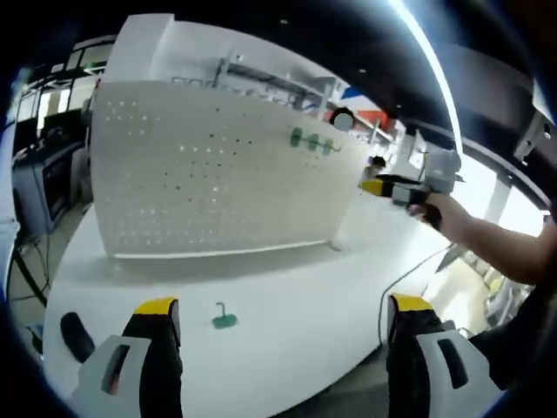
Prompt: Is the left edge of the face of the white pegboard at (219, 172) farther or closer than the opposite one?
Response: closer

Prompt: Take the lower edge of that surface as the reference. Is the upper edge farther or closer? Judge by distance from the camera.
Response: closer

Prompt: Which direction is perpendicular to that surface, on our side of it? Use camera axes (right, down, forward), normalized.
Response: [0.47, 0.48, -0.74]

